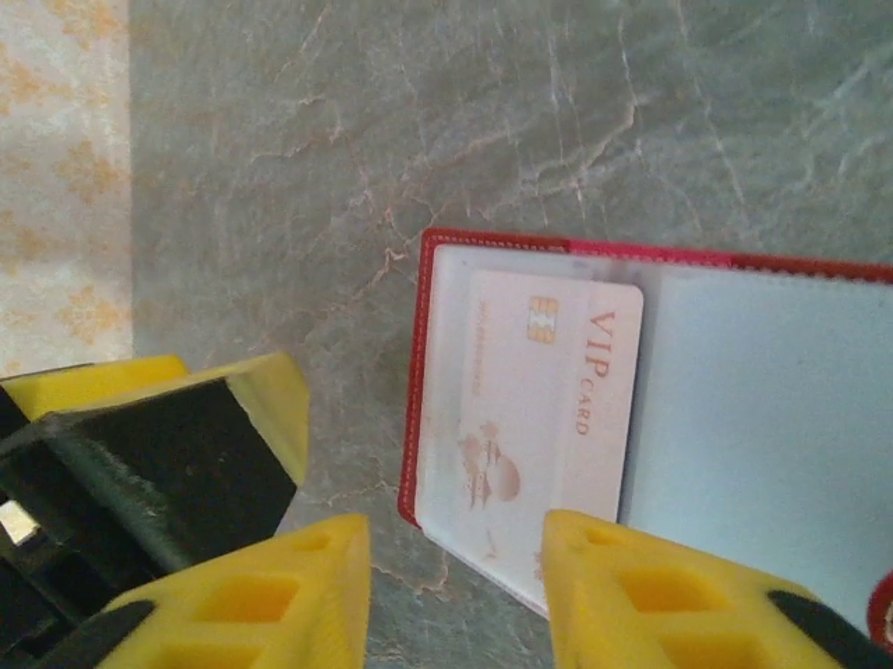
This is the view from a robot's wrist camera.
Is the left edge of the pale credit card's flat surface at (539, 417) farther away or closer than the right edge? farther away
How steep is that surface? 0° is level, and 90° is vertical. 1 deg
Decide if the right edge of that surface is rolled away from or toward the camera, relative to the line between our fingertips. toward
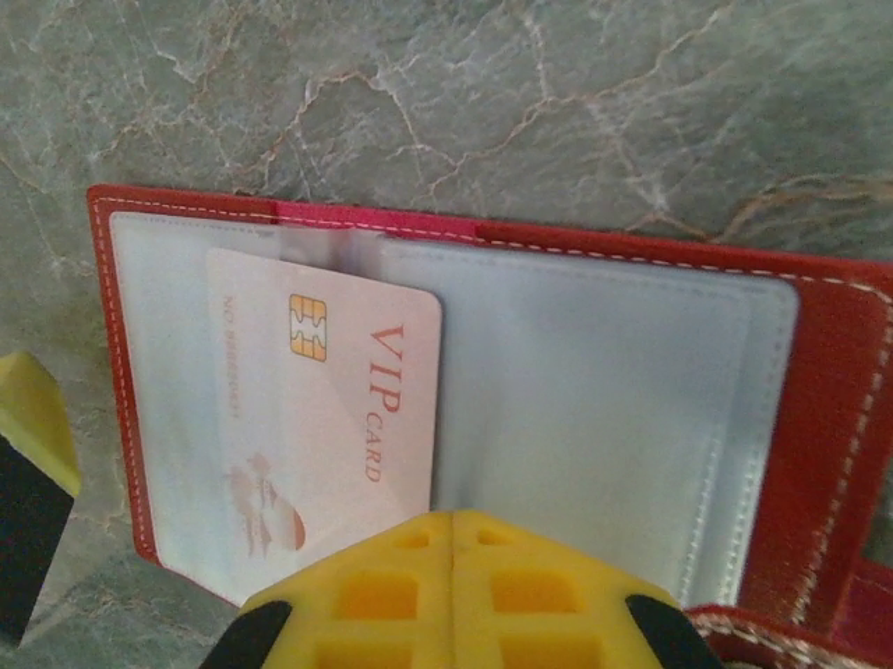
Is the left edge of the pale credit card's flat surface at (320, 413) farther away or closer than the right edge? farther away
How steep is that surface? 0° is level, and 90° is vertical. 1 deg
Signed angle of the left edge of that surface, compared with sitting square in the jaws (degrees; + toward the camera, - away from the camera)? -28
